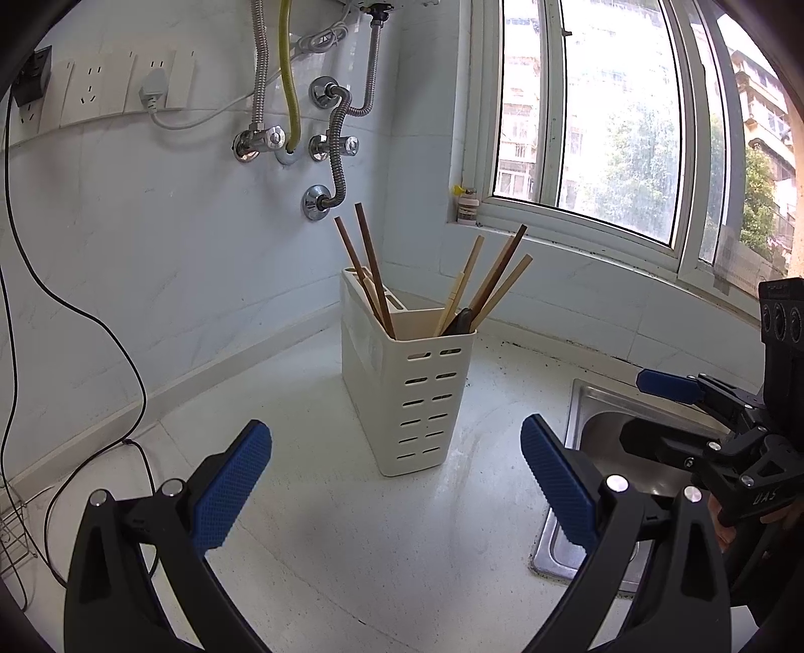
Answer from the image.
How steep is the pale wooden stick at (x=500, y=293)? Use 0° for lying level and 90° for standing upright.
63 degrees.
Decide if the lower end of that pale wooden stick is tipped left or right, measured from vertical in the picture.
Left.
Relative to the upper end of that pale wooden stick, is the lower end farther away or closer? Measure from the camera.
Farther away.
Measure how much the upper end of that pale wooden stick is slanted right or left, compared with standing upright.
Right by 27 degrees.
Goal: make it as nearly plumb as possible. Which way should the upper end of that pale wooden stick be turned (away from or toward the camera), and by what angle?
Turn it away from the camera by 1 degree.
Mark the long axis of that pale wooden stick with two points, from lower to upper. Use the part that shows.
(x=468, y=331) and (x=530, y=255)
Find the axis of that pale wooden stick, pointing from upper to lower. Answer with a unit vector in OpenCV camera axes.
x=-0.49, y=0.70, z=0.52
